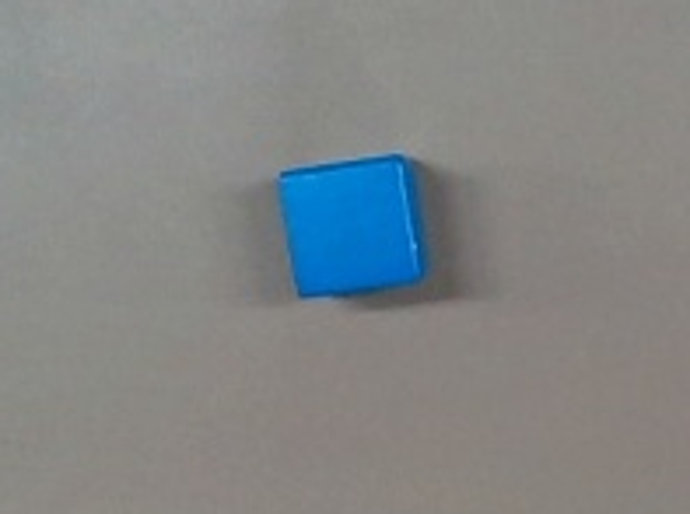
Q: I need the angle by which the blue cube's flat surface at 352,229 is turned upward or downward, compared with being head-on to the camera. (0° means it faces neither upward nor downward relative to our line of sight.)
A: 6° downward
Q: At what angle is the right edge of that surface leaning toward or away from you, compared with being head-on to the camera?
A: 11° toward me
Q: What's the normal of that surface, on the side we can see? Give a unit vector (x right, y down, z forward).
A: [-0.20, 0.12, -0.97]
